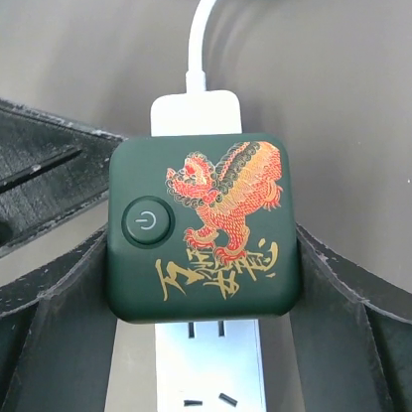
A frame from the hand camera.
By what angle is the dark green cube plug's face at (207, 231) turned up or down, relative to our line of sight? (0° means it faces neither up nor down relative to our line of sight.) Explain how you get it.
Normal (right, down, forward): x=-0.02, y=-0.17, z=-0.99
Result: up by 6°
